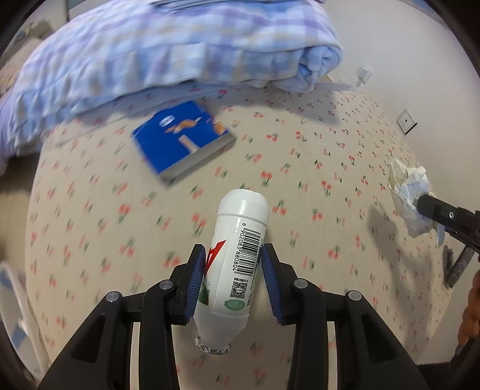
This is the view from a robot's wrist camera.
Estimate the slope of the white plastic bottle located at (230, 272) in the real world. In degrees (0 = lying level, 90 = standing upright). 8°
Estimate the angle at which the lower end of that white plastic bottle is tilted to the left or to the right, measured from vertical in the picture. Left by 12°
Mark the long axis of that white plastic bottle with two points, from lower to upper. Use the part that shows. (212, 353) and (248, 190)
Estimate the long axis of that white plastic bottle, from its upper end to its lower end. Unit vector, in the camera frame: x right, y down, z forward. (-0.20, 0.92, -0.35)
